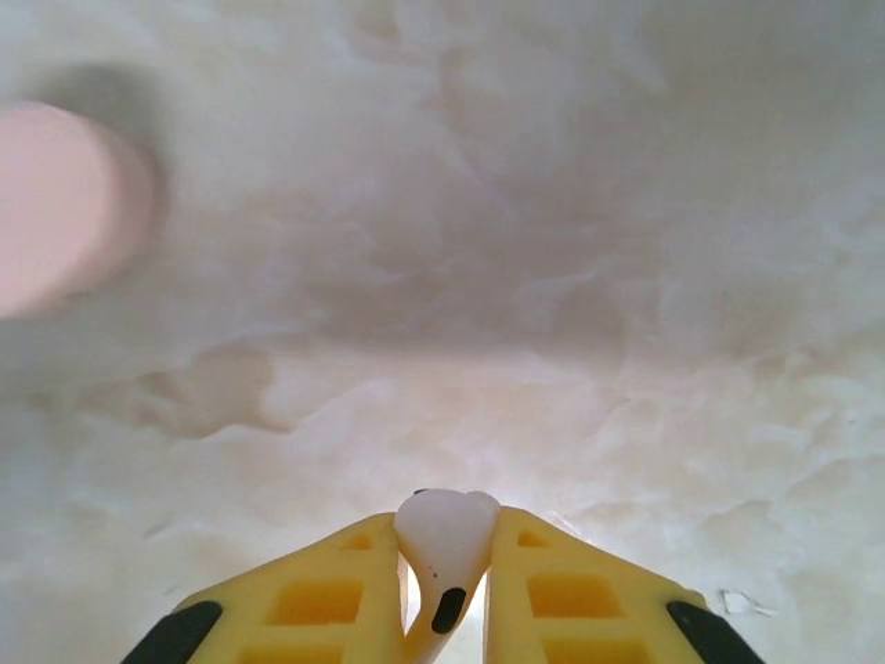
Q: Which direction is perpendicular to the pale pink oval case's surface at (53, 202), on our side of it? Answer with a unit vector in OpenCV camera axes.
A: (-0.08, 0.17, -0.98)
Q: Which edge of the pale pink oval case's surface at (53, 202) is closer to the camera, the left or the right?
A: the right edge
